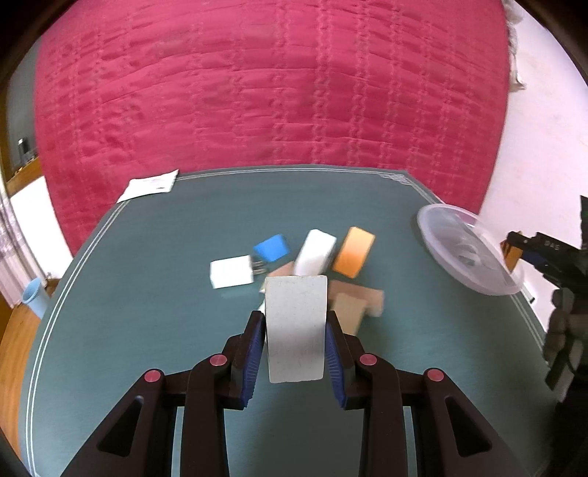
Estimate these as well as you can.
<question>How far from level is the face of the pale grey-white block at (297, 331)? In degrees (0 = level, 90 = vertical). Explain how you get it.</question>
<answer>Normal (right, down, forward): (0.12, 0.02, -0.99)
Up: (0.03, -0.80, -0.60)
Result: 54°</answer>
